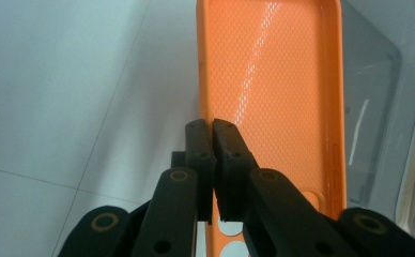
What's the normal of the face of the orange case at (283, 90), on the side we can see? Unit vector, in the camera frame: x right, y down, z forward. (0.30, 0.04, -0.95)
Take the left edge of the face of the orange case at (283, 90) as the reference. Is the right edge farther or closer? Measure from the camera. farther
